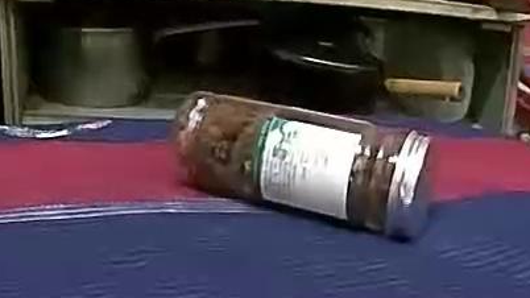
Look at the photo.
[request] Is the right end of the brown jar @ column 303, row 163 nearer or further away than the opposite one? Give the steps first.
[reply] Ends: right column 433, row 197; left column 171, row 131
Axis, left to right (right, down, forward): [0.89, 0.21, -0.40]
Result: nearer
